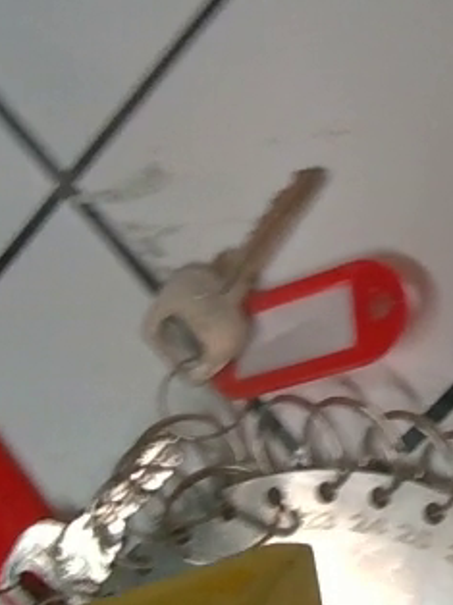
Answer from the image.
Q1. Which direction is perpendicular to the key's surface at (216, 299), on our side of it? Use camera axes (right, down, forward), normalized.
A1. (-0.54, -0.04, -0.84)

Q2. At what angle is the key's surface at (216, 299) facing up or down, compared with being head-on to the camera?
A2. up by 3°

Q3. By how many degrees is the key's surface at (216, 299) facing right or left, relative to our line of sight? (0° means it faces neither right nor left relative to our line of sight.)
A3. left by 33°

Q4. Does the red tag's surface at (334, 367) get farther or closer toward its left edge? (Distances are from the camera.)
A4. farther

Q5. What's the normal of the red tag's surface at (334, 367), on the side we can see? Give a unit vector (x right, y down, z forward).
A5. (-0.61, -0.07, -0.79)

